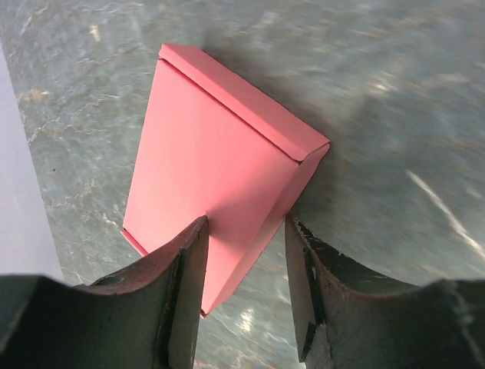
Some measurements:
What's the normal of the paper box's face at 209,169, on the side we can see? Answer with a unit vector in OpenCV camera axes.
x=-0.62, y=0.29, z=-0.73
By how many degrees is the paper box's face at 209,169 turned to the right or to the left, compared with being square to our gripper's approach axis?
left by 40°
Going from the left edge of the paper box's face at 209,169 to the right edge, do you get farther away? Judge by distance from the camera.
no
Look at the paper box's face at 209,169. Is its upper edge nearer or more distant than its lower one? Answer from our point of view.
nearer
